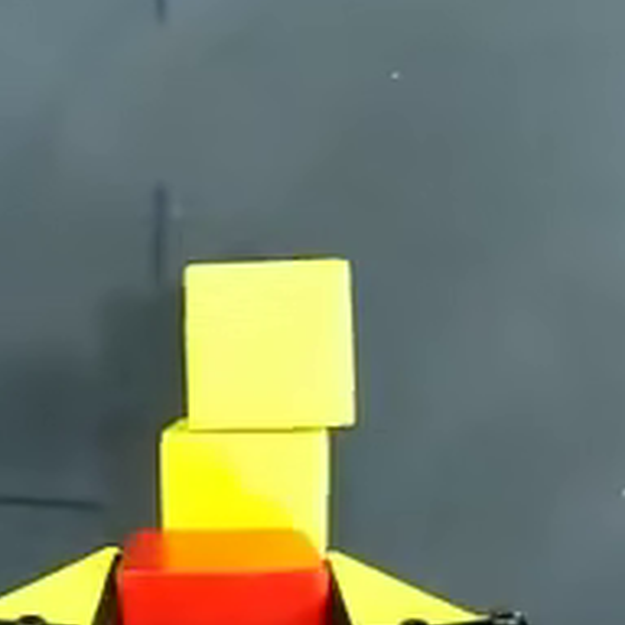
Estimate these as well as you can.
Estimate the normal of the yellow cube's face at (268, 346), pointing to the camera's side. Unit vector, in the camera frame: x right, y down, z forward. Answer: [0.08, -0.07, -0.99]
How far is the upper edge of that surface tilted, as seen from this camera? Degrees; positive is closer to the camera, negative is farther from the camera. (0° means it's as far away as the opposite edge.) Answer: -1
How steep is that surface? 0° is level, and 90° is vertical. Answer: 0°.
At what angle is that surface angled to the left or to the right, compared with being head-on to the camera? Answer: Right by 1°.
